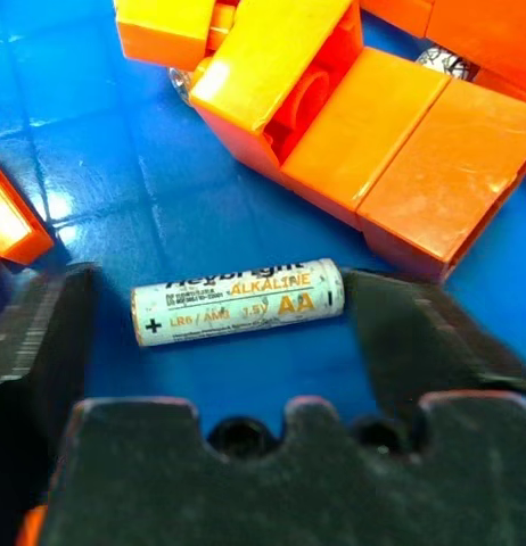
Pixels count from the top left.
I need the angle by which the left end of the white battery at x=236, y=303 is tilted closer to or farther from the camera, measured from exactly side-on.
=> 4° closer
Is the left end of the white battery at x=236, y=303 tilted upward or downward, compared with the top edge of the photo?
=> down
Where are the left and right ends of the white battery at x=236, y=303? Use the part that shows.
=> x=132, y=319 and x=343, y=287
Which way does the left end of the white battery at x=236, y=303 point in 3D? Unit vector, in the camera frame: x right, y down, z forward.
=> x=-0.98, y=0.15, z=-0.14
